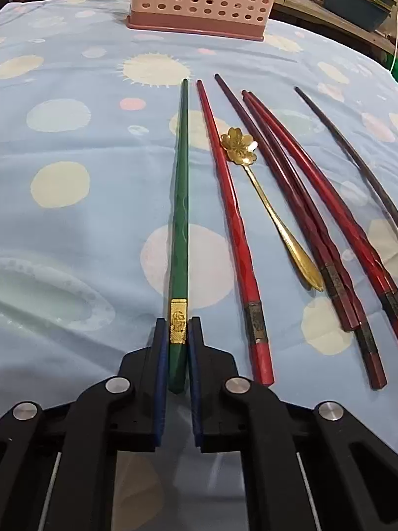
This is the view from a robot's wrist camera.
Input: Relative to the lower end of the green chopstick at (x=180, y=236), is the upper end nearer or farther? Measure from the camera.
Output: farther
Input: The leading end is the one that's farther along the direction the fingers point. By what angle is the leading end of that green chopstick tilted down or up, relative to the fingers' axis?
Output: 43° up
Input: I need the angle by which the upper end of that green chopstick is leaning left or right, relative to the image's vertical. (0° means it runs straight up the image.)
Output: 1° right
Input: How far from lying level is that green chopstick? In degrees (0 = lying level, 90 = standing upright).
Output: 2°
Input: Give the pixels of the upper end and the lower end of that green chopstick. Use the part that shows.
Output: (x=183, y=79) and (x=176, y=393)
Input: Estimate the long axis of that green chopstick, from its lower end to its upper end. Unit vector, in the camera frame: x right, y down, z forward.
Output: x=-0.01, y=-0.88, z=0.48
